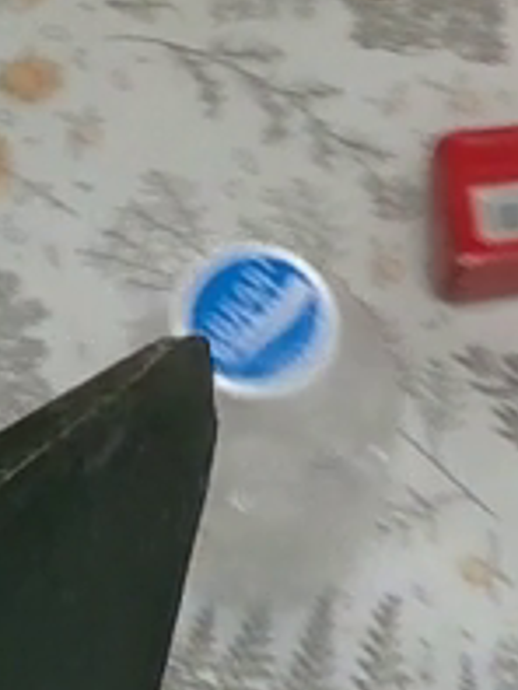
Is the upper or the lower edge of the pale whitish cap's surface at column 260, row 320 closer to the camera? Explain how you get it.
Normal (right, down, forward): [0.03, -0.22, -0.98]
Result: the lower edge
